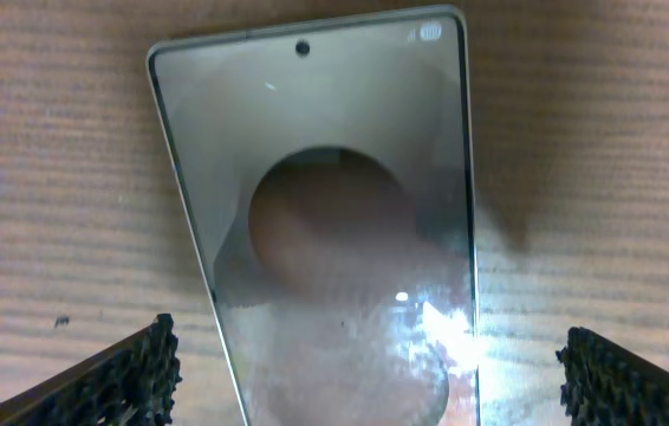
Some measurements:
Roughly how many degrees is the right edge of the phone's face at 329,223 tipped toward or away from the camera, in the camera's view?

toward by 6°

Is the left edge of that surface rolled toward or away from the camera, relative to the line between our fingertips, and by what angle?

toward by 1°

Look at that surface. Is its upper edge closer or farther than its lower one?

closer

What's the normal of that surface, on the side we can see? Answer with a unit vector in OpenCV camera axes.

(-0.09, 0.31, -0.95)

